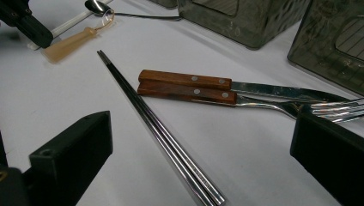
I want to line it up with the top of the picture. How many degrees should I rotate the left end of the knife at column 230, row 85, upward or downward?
Turn it 8° downward.
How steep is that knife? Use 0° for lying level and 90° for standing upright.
4°.
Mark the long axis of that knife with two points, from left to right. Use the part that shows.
column 139, row 73 and column 347, row 101
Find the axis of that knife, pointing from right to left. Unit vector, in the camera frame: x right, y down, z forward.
(-0.97, -0.15, 0.17)
